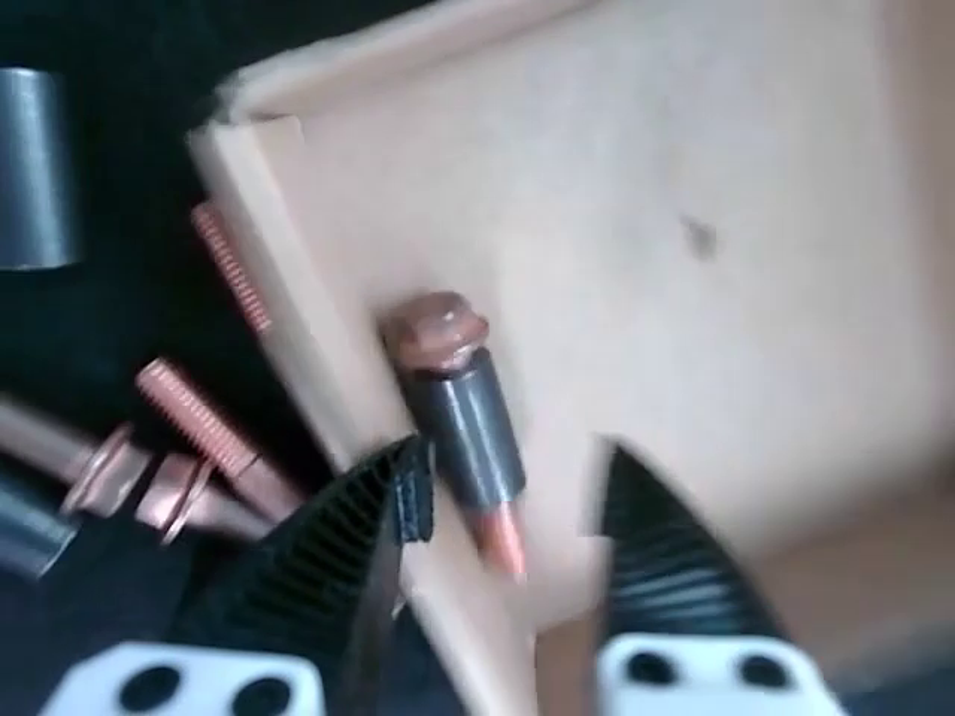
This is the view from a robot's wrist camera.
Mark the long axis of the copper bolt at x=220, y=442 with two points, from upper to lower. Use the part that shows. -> x=146, y=367 and x=290, y=514
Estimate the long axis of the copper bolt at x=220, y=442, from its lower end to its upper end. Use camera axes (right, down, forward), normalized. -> (-0.58, -0.75, -0.33)
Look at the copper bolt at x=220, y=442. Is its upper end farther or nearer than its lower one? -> Nearer.
